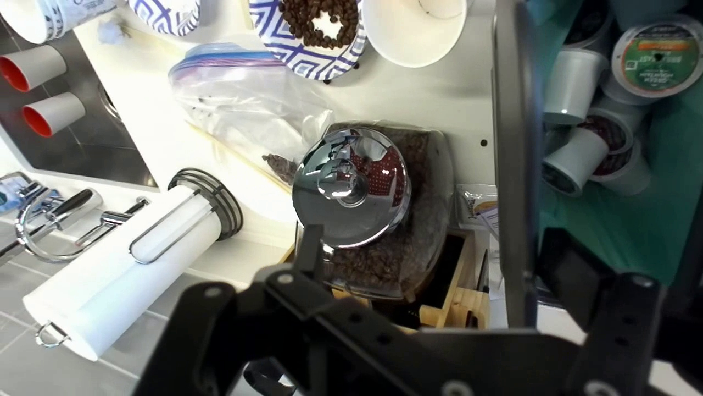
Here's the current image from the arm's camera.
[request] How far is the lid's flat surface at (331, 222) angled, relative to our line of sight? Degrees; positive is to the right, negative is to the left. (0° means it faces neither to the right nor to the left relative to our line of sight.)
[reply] -21
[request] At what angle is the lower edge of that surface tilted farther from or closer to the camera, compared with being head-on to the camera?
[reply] 9° closer
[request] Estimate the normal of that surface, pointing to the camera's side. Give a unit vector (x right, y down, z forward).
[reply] [-0.31, -0.21, -0.93]
